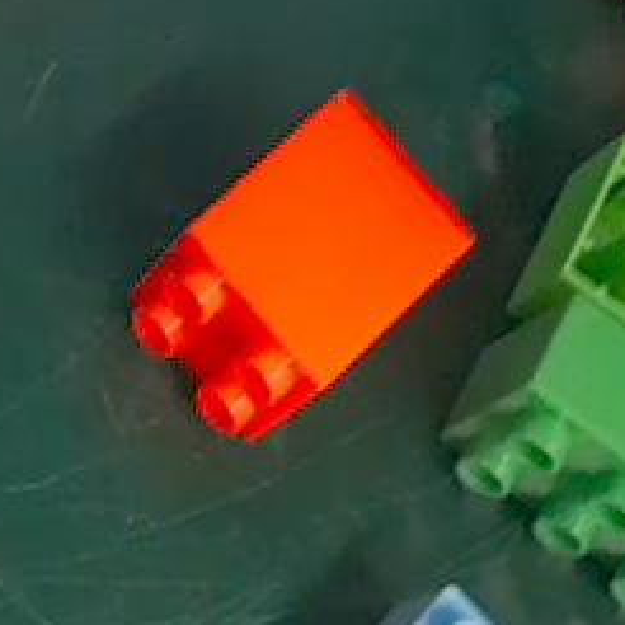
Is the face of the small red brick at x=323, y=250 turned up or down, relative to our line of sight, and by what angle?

Up by 19°

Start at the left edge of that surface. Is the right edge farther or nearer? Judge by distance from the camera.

Farther

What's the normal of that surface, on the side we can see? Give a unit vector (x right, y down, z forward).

(0.40, -0.26, -0.88)

